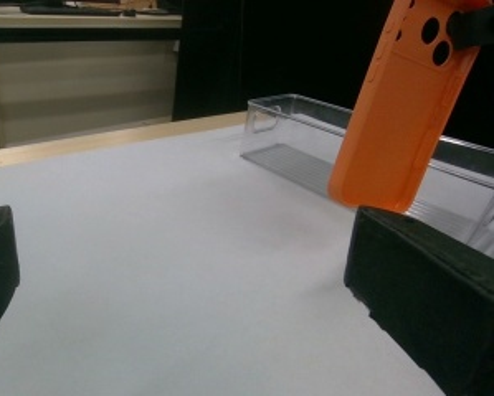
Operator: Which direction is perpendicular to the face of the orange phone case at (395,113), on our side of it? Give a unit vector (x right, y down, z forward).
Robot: [0.48, 0.32, -0.82]
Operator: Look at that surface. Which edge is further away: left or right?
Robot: The right edge
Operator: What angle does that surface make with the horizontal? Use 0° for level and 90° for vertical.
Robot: 78°
